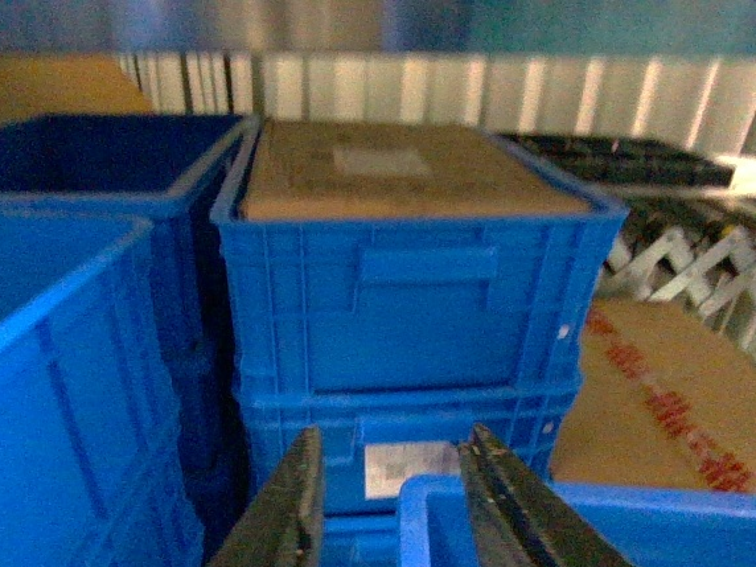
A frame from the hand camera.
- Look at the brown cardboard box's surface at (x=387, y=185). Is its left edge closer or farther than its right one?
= Closer
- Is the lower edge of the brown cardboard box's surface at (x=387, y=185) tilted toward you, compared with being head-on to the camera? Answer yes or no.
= Yes
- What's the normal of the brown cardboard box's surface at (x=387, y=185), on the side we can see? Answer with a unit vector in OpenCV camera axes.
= [0.07, -0.92, -0.39]
